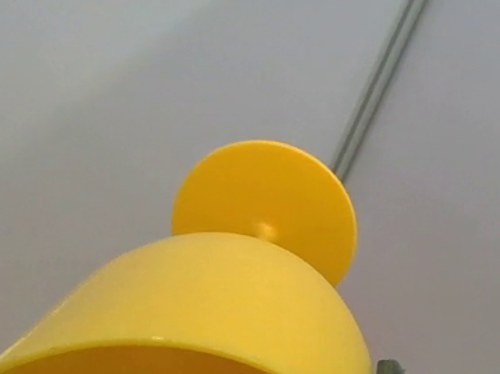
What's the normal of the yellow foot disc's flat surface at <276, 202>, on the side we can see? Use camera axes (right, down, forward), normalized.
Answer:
(-0.16, 0.16, -0.97)
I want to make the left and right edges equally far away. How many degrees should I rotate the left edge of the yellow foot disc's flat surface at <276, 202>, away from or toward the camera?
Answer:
turn it 7° toward the camera
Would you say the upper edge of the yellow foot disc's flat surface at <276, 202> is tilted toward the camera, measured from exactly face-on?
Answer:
yes
